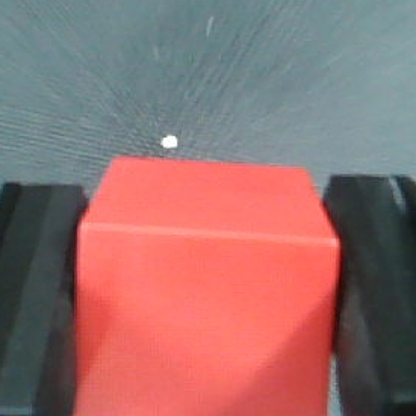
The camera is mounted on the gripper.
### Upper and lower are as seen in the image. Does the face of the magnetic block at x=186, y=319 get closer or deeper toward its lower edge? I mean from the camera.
Deeper

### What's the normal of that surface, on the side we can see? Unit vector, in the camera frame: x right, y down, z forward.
x=-0.01, y=0.39, z=-0.92

